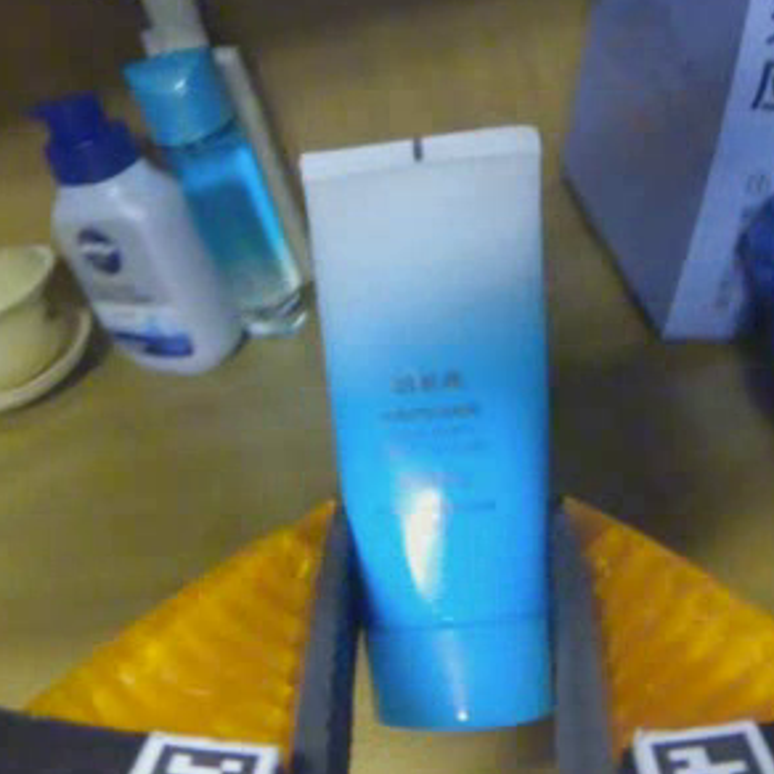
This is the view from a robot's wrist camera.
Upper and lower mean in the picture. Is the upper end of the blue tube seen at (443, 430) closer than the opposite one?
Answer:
yes
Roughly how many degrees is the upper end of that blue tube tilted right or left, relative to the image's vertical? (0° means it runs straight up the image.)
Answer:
left by 2°
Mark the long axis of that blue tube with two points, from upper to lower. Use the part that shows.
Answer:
(435, 128) and (454, 728)
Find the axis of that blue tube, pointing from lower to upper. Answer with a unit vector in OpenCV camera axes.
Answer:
(-0.03, -0.98, -0.22)
